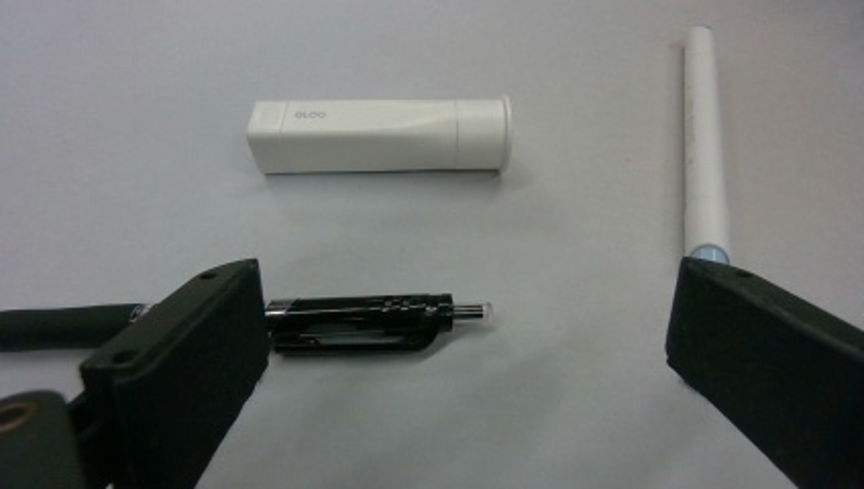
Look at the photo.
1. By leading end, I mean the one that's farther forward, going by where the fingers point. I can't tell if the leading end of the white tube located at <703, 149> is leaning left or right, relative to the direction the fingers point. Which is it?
Right
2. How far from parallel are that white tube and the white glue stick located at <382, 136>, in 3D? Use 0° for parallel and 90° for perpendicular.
73 degrees
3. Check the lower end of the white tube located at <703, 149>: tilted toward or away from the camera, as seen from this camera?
Toward the camera
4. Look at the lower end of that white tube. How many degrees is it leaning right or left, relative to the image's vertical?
2 degrees right
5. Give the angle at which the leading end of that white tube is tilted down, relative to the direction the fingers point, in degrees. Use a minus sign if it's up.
-37
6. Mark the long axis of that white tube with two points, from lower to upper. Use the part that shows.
<707, 264> and <698, 26>
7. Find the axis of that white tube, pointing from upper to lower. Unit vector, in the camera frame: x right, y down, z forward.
[-0.32, 0.77, -0.55]
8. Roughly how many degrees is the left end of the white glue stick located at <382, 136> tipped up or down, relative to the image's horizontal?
1 degree up
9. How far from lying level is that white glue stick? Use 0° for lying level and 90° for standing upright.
2 degrees
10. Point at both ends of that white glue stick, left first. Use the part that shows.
<246, 133> and <510, 139>
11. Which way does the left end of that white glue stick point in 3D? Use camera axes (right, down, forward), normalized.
[-1.00, -0.02, 0.00]
